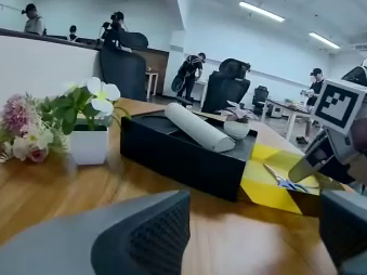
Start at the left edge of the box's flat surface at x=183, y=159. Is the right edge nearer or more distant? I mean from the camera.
Nearer

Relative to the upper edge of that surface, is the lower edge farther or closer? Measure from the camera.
Farther

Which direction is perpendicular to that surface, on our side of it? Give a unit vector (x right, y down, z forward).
x=-0.50, y=0.25, z=-0.83

